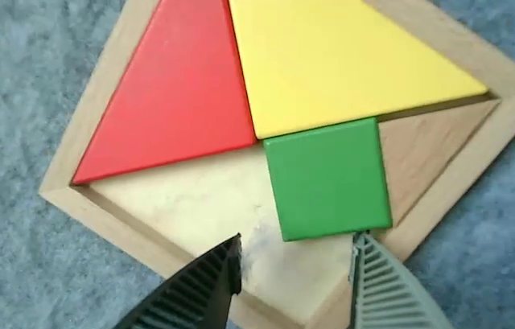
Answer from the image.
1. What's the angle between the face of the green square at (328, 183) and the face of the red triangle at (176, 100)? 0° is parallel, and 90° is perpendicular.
1°.
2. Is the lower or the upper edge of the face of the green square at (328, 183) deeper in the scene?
Lower.
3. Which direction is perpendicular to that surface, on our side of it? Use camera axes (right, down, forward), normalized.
[-0.15, 0.14, -0.98]
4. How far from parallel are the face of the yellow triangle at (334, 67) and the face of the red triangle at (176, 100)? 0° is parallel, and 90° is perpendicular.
1°.
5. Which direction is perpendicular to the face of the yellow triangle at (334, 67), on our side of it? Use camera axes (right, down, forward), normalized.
[-0.15, 0.11, -0.98]
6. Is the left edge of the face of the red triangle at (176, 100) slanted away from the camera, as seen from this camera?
Yes.
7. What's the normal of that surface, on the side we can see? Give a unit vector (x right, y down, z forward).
[-0.16, 0.12, -0.98]
